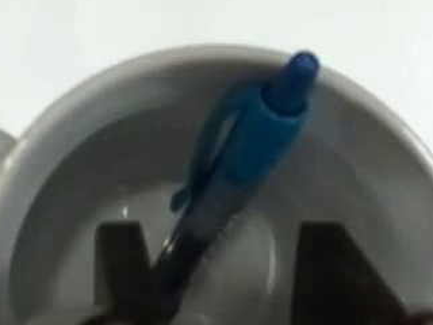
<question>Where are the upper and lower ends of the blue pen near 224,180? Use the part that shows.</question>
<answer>302,48 and 149,307</answer>
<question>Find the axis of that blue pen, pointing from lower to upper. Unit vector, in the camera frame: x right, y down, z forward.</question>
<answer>x=0.32, y=-0.58, z=-0.75</answer>
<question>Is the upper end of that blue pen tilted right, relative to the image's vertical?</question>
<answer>yes</answer>
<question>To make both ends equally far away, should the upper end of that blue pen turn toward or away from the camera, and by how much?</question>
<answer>turn it away from the camera by 50 deg</answer>
